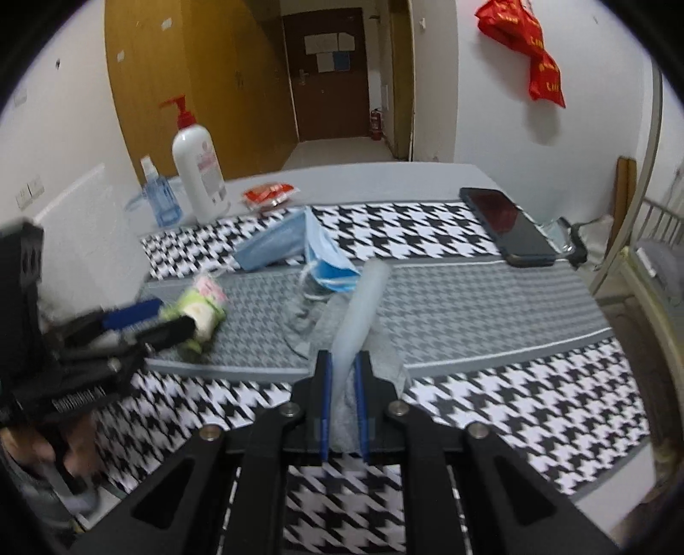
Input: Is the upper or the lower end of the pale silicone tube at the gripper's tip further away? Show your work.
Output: Ends: lower (325, 402); upper (381, 260)
Axis, upper to lower (right, down, forward): (-0.37, 0.83, -0.43)
Result: the upper end
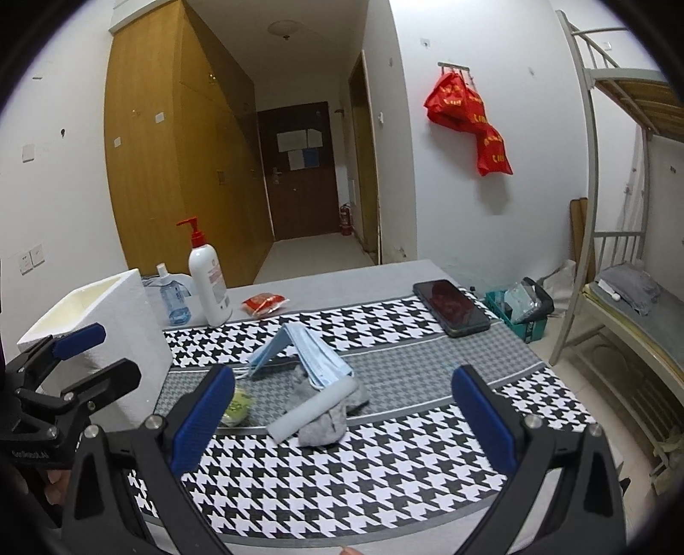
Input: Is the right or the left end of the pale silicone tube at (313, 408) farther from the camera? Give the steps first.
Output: Ends: right (354, 378); left (270, 436)
Axis, left to right (right, down, forward): (0.77, -0.42, 0.48)
Result: the right end
